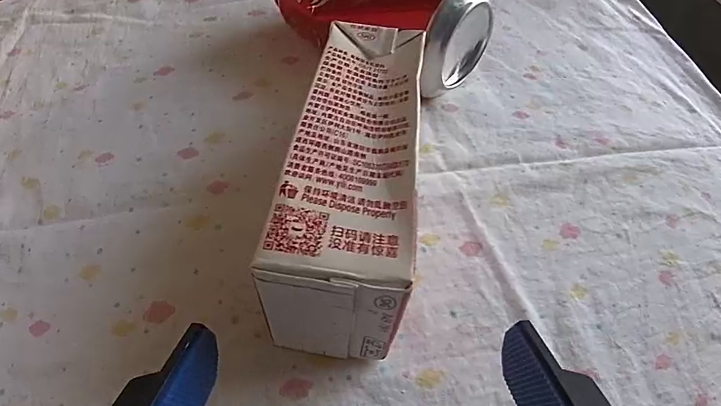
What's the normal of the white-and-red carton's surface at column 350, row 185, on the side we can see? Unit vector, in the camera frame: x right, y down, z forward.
x=0.07, y=-0.63, z=-0.77
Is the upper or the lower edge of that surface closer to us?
the lower edge
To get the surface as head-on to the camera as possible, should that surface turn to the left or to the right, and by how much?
turn it 4 degrees to the left
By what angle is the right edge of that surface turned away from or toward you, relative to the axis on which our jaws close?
3 degrees away from me
